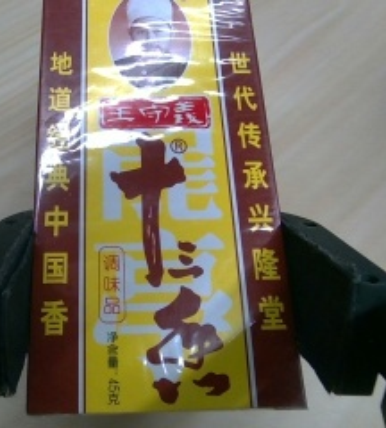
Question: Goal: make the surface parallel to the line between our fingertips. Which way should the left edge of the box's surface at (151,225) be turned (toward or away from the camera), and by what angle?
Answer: turn it away from the camera by 2°

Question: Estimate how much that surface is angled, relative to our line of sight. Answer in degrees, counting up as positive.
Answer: 16

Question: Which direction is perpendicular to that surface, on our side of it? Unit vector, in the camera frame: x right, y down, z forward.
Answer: (0.21, -0.30, -0.93)

